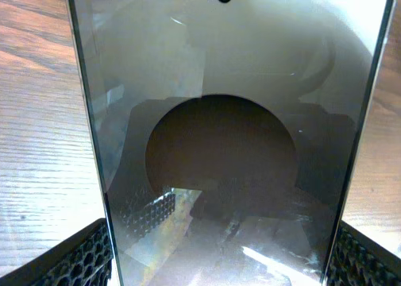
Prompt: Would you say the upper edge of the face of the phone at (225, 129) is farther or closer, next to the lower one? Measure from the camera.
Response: closer

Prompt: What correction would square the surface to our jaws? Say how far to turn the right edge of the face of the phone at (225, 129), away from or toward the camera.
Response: turn it 1 deg away from the camera

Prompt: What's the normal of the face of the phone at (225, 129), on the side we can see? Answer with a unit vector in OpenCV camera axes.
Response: (-0.09, 0.34, -0.94)

